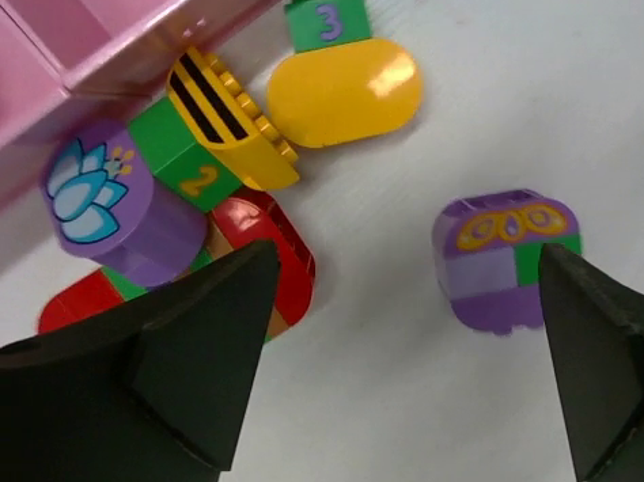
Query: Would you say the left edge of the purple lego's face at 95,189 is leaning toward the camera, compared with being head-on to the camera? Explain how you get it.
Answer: Normal (right, down, forward): (-0.40, -0.38, -0.83)
Result: No
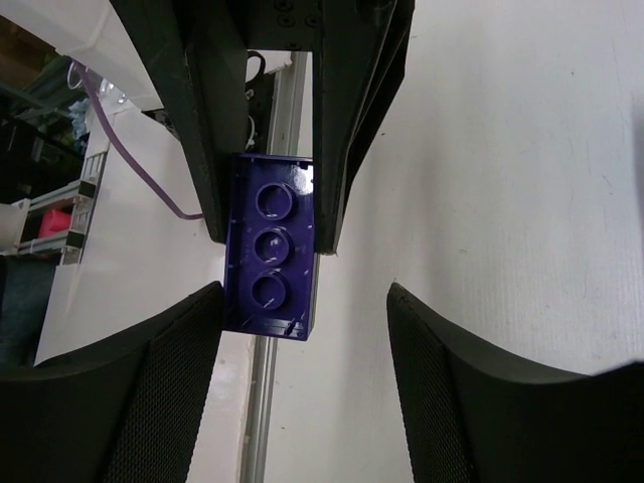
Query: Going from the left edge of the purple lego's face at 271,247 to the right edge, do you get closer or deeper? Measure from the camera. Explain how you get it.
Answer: Normal (right, down, forward): (-0.16, 0.07, -0.99)
Result: Closer
